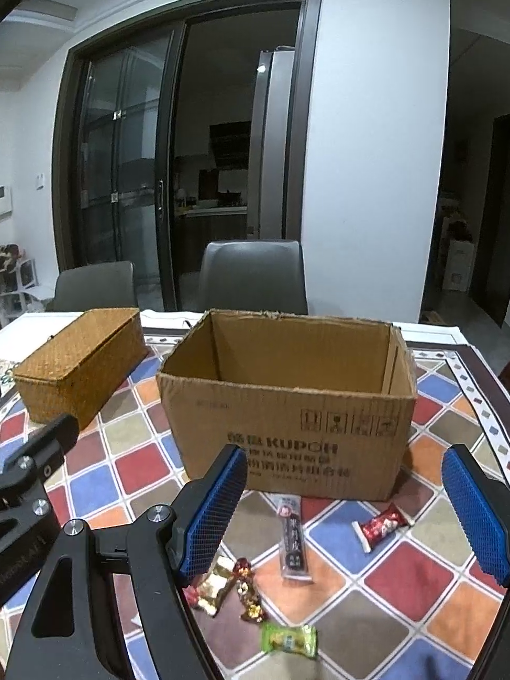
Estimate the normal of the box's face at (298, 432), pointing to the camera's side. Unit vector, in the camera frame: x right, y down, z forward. (-0.27, 0.47, -0.84)
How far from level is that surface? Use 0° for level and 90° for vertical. 88 degrees
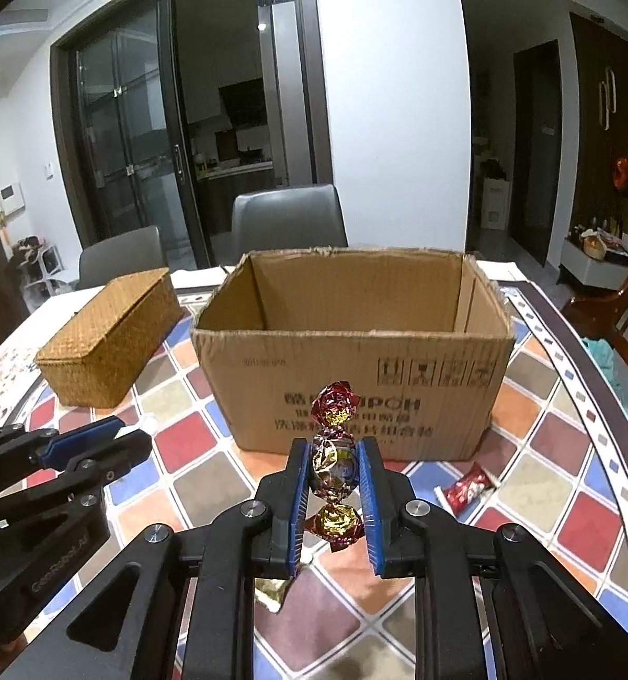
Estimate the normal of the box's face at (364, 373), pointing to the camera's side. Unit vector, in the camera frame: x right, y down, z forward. (-0.17, 0.61, -0.77)
